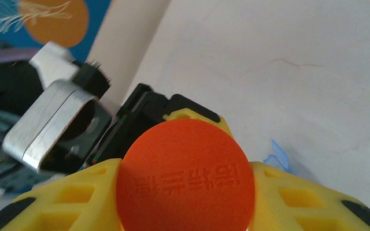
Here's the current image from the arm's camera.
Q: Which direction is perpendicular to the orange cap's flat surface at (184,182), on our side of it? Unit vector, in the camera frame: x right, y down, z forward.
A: (-0.02, -0.29, -0.96)
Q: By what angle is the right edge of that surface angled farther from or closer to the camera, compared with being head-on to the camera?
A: closer by 1 deg
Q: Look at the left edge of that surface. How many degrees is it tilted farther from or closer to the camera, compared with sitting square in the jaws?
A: farther by 1 deg
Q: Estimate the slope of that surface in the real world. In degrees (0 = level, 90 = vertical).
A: 46 deg
